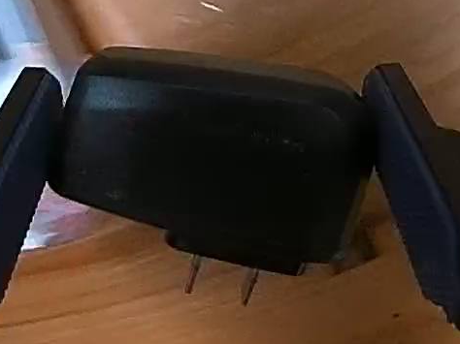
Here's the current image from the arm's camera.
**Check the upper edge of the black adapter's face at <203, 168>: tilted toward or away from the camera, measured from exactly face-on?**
Toward

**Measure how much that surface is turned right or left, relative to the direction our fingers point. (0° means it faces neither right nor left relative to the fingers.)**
12° left

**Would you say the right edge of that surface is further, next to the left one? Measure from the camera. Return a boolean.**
False

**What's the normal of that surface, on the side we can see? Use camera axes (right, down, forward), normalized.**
(-0.17, 0.27, -0.95)

